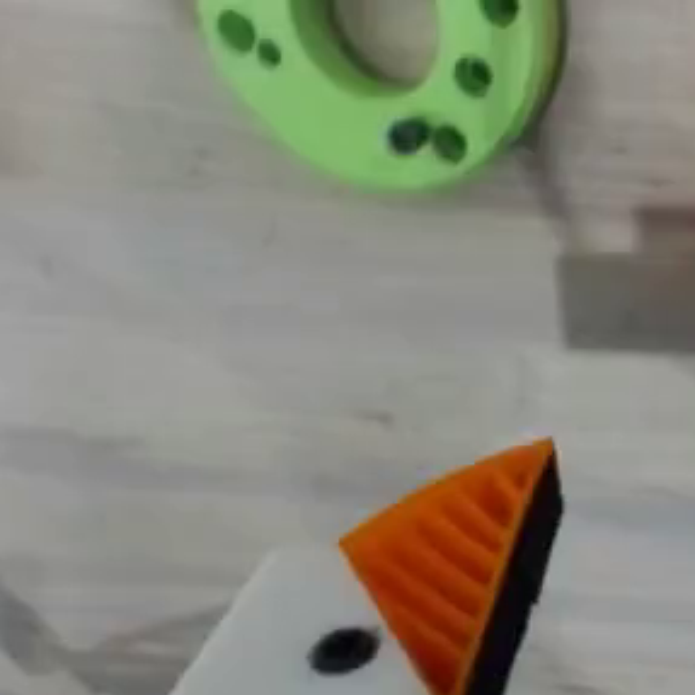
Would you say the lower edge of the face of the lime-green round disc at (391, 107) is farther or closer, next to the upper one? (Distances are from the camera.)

Farther

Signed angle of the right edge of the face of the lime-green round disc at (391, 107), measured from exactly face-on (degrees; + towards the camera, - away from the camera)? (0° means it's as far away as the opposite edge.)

23

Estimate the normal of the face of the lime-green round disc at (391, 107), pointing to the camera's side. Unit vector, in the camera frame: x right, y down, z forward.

[-0.42, 0.42, -0.80]

